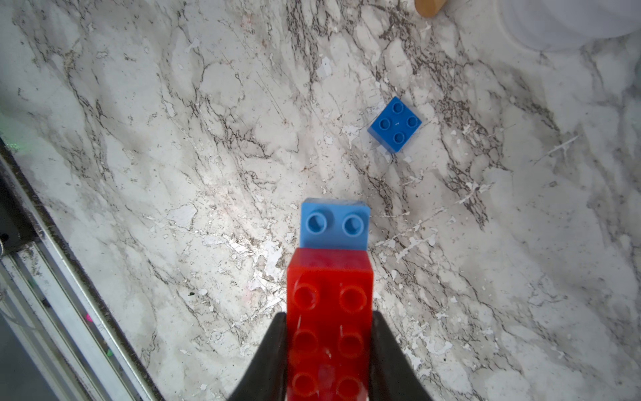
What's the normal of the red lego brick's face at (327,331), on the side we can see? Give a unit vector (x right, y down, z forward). (-0.03, 0.04, -1.00)
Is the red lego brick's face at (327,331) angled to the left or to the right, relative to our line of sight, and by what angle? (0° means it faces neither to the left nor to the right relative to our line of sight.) 0 degrees
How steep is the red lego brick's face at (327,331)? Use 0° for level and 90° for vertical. 5 degrees
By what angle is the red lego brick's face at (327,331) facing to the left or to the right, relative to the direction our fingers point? to the left by 1 degree
